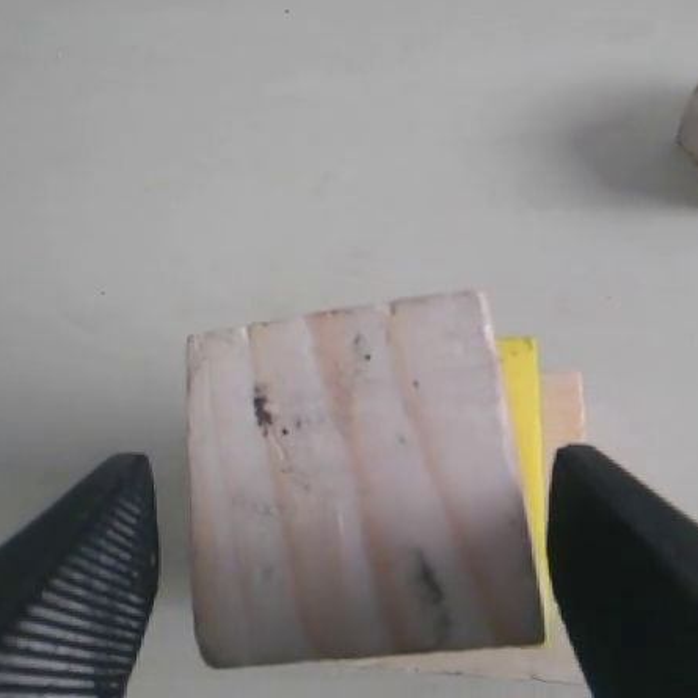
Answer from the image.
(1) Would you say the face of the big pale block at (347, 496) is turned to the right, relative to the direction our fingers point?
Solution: no
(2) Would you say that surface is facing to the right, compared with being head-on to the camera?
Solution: no
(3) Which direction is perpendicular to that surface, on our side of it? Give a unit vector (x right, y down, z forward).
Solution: (-0.20, -0.20, -0.96)
